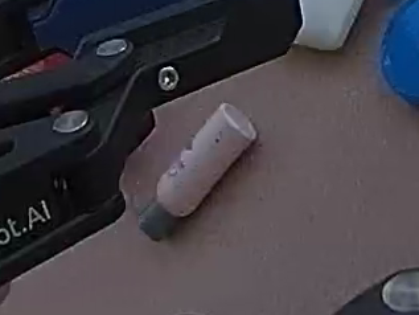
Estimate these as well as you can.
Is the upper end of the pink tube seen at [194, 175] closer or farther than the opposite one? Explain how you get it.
Ends: upper [244, 116]; lower [146, 235]
Axis, lower to upper (right, down, forward): (0.61, -0.67, -0.41)
Result: Closer
